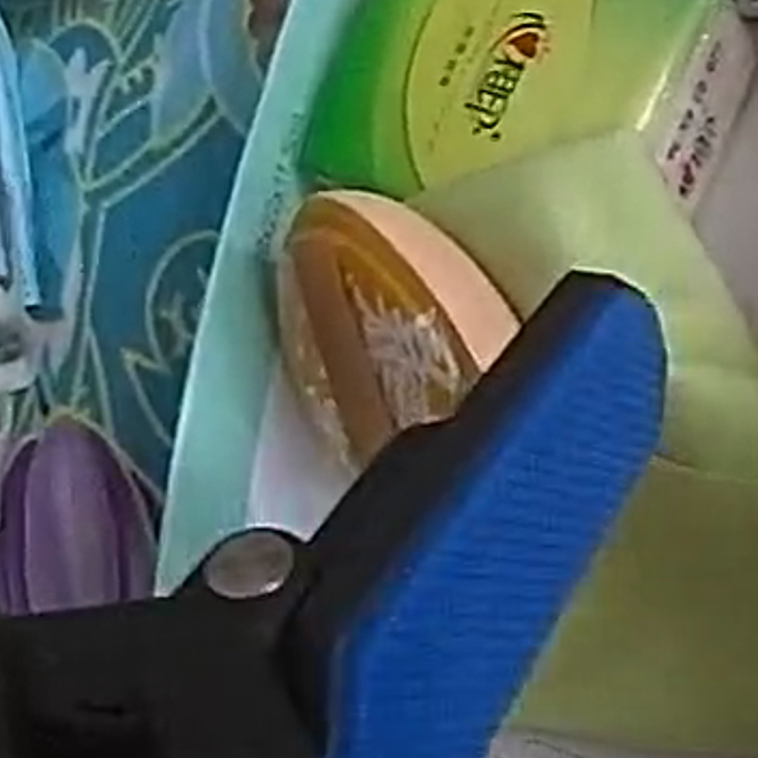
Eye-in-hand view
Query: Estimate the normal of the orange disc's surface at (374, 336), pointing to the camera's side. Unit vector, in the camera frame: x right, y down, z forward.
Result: [-0.78, 0.30, -0.55]
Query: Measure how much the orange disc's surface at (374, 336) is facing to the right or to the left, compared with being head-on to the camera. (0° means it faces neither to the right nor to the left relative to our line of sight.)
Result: Left by 54 degrees
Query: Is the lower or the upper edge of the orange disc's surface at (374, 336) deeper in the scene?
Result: Lower
